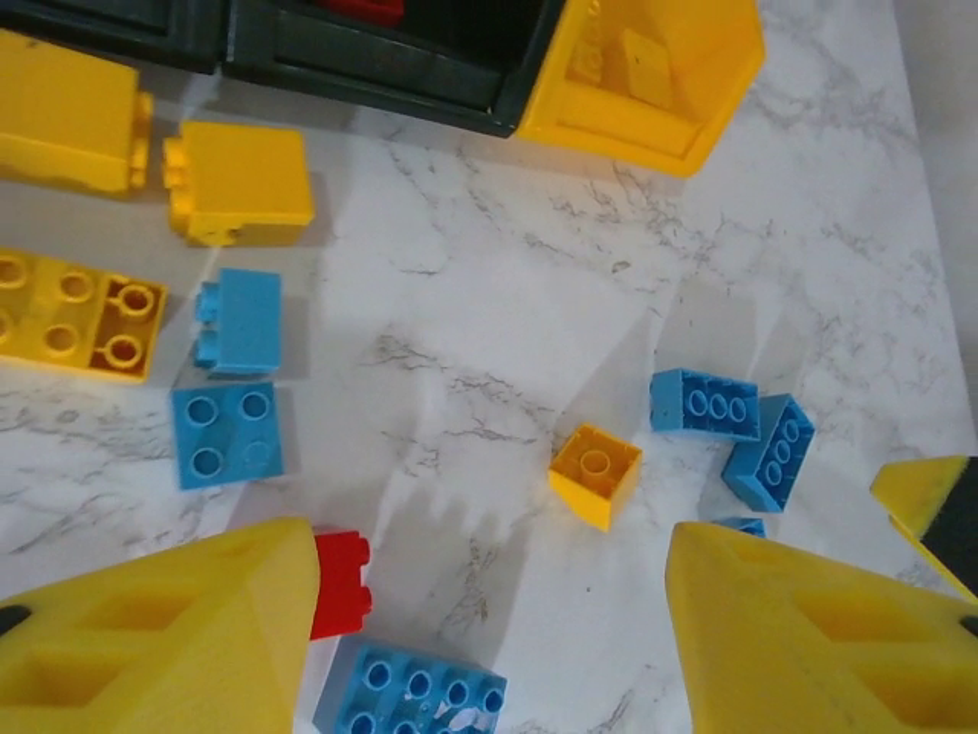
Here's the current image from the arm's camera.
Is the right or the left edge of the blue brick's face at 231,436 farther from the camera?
right

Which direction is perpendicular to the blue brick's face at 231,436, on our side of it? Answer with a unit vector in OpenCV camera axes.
(0.54, -0.13, -0.83)

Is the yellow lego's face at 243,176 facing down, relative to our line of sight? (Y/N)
N

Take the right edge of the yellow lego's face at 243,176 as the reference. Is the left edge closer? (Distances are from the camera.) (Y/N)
Y

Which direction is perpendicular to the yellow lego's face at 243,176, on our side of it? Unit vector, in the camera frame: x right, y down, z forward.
(0.51, -0.15, -0.85)

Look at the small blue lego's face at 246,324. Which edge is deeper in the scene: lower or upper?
upper

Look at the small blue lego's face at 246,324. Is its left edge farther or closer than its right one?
closer

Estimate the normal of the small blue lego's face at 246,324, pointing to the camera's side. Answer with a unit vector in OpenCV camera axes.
(0.52, -0.16, -0.84)

